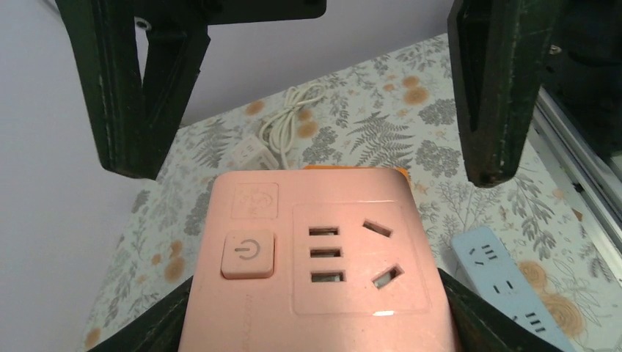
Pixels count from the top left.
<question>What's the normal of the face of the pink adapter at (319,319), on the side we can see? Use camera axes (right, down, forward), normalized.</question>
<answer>(0.02, -0.69, -0.72)</answer>
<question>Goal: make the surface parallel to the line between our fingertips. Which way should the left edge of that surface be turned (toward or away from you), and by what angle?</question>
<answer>turn it 3 deg away from me</answer>
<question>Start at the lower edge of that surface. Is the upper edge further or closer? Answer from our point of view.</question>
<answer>further</answer>
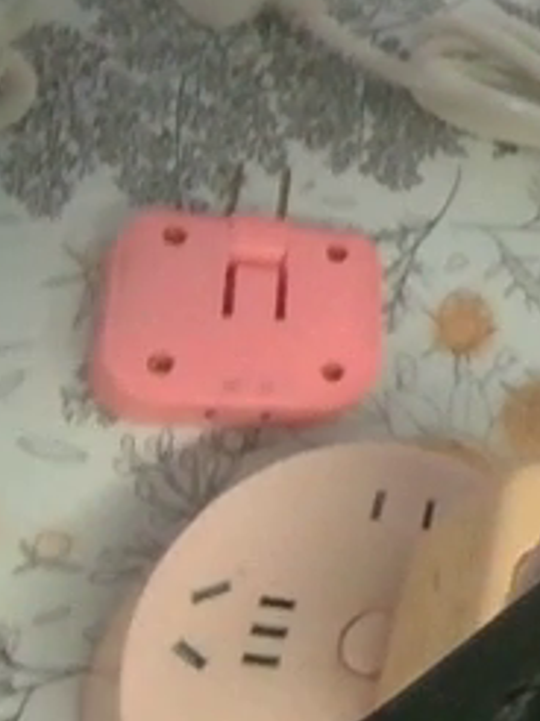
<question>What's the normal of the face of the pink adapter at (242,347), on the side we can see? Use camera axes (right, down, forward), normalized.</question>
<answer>(0.28, -0.35, -0.89)</answer>
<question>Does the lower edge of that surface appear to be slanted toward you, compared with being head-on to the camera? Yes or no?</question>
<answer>yes</answer>
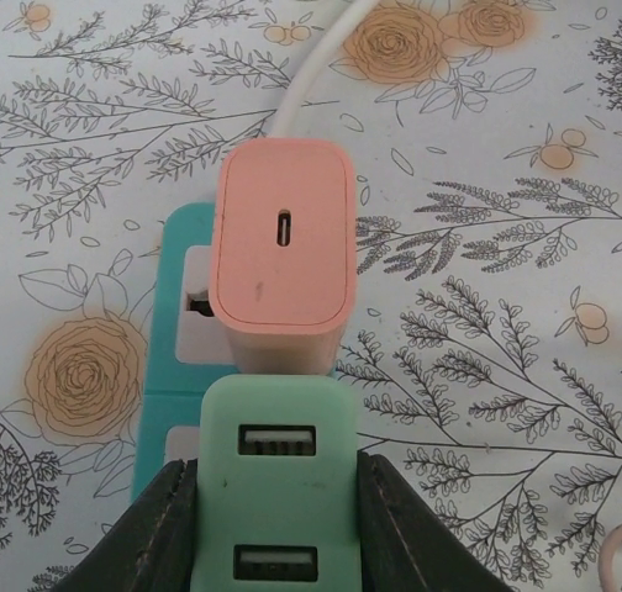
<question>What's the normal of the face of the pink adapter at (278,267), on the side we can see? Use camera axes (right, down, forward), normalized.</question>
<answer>(0.05, -0.33, -0.94)</answer>
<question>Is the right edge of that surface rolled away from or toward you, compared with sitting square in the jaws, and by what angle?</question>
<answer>1 deg toward</answer>
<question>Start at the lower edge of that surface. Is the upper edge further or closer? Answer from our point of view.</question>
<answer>further</answer>
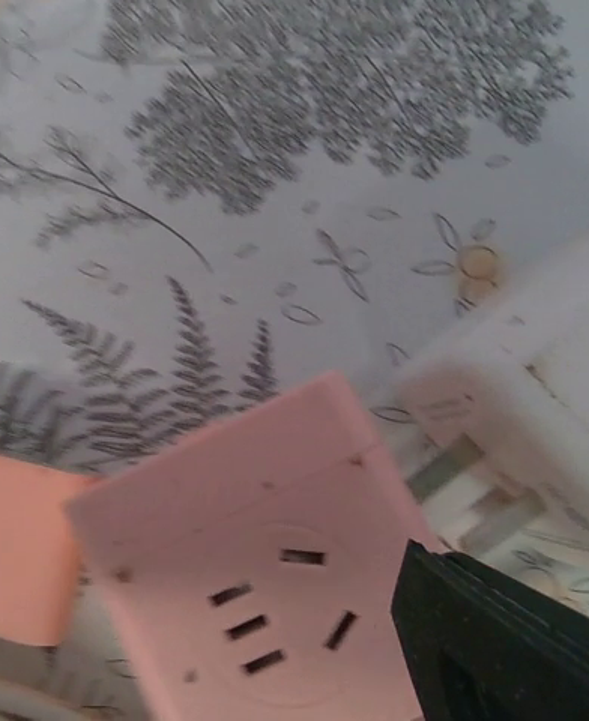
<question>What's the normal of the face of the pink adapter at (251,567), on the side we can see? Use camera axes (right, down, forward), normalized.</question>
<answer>(0.16, -0.08, -0.98)</answer>
